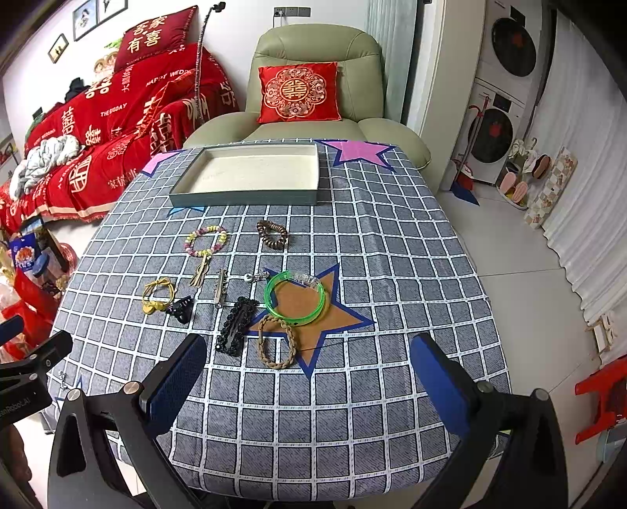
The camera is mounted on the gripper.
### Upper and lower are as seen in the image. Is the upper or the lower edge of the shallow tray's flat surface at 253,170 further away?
The upper edge.

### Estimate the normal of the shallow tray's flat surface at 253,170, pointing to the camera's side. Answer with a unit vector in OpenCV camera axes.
x=0.05, y=-0.64, z=-0.77

